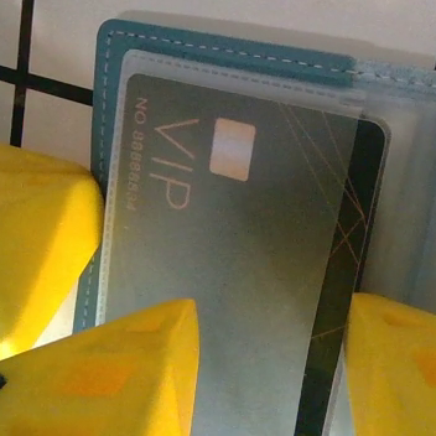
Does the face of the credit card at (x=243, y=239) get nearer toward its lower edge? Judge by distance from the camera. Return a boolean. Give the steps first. Normal (right, down, forward): [-0.45, 0.26, -0.85]
Result: False
